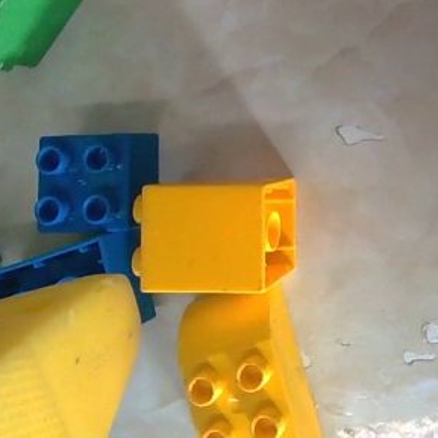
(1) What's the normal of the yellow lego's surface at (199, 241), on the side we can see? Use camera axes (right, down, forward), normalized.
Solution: (-0.39, 0.12, -0.91)
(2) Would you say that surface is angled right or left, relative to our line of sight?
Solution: Left
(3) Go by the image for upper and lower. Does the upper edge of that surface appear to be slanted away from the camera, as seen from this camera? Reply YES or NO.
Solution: NO
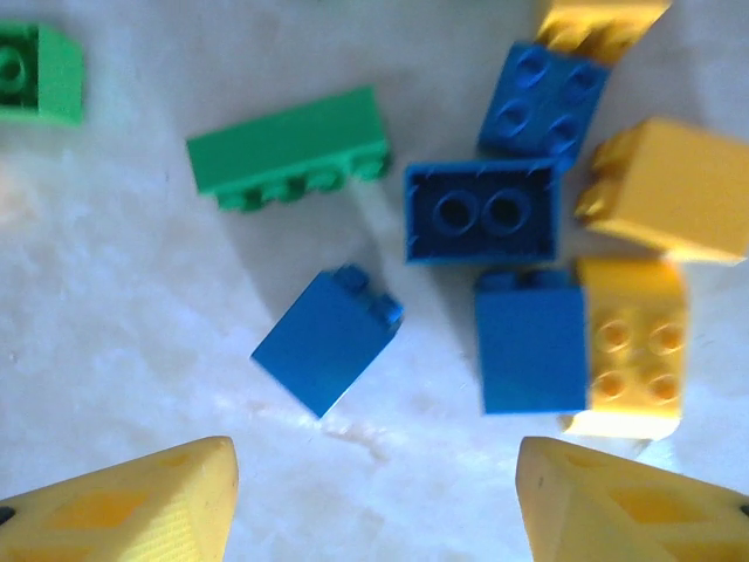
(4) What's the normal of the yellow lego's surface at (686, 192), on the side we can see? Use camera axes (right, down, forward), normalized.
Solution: (-0.16, 0.07, -0.99)
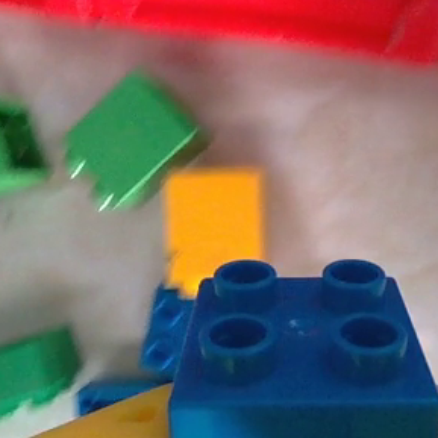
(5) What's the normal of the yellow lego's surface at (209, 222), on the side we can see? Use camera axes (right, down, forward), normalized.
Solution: (-0.15, 0.05, -0.99)
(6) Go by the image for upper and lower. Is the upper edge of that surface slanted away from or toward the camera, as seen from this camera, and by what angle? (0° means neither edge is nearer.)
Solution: Toward the camera by 3 degrees
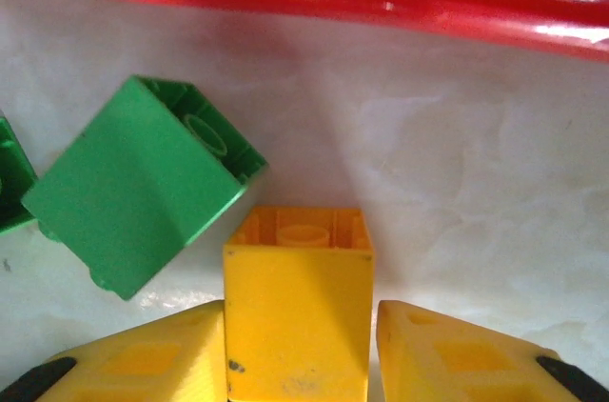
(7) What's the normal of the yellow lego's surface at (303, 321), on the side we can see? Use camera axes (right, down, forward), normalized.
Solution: (-0.06, 0.19, -0.98)
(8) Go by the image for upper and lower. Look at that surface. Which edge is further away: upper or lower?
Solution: The lower edge
